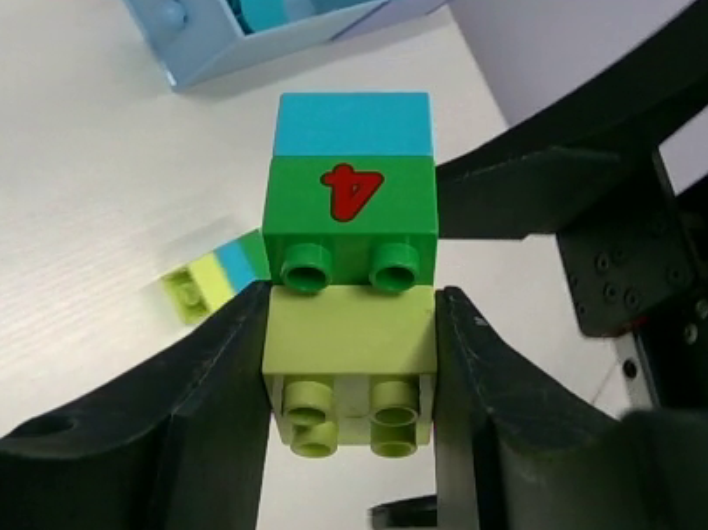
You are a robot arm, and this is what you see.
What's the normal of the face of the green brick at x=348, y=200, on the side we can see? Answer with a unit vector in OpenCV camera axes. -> [-0.05, -0.53, -0.84]
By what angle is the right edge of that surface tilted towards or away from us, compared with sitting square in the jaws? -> 1° towards.
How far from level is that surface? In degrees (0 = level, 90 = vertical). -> 47°.
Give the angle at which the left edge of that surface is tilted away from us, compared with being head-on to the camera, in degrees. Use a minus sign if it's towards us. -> 4
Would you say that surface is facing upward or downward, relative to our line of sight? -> Up.
